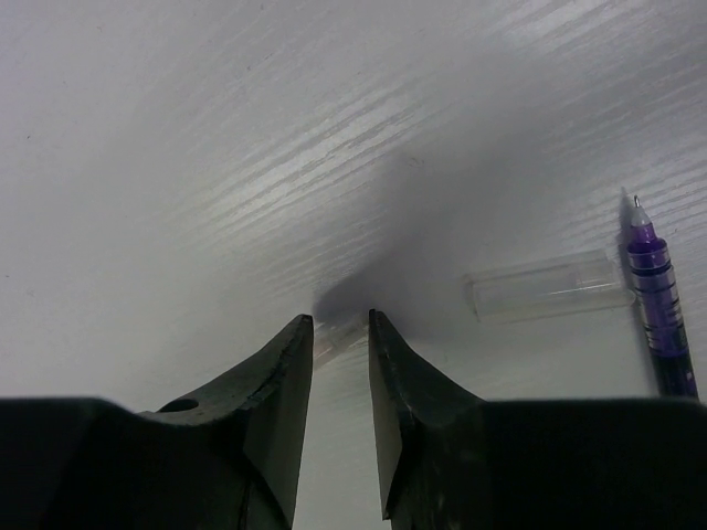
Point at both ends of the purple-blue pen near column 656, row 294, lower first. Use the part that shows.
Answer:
column 680, row 398 and column 634, row 197
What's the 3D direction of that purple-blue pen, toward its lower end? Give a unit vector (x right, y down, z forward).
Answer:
[0.37, 0.90, 0.22]
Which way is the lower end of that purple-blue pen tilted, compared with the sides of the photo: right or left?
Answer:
right
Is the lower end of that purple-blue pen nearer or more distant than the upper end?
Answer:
more distant
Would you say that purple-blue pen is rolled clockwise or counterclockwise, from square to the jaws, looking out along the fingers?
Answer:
counterclockwise
